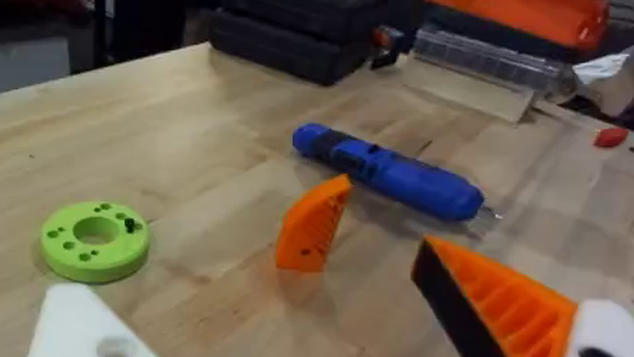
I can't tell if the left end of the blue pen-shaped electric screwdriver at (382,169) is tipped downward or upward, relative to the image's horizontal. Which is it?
up

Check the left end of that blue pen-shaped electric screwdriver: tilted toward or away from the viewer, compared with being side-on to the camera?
away

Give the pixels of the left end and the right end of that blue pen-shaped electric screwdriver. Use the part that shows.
(295,130) and (478,212)

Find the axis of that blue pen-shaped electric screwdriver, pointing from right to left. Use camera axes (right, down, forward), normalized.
[-0.84, -0.43, 0.34]

